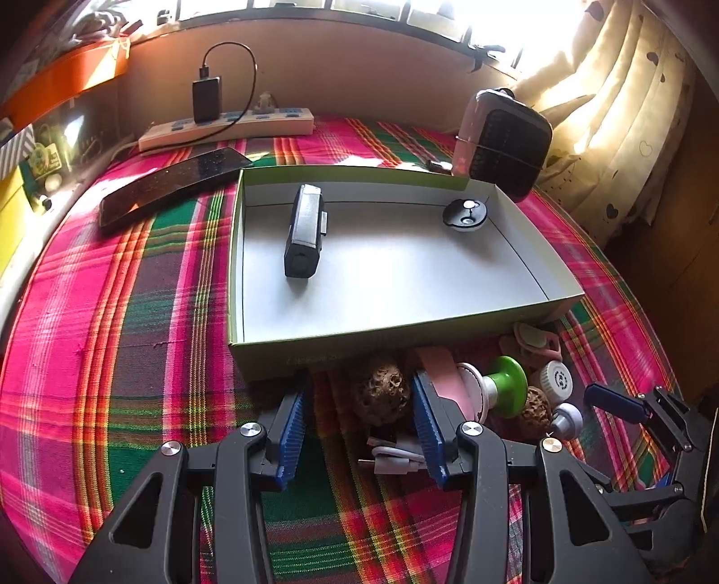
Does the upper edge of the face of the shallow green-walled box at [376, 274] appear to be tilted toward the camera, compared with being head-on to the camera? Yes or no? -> No
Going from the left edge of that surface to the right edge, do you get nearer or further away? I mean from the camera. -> Further away
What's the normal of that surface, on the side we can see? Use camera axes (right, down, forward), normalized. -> x=0.19, y=-0.62, z=-0.76
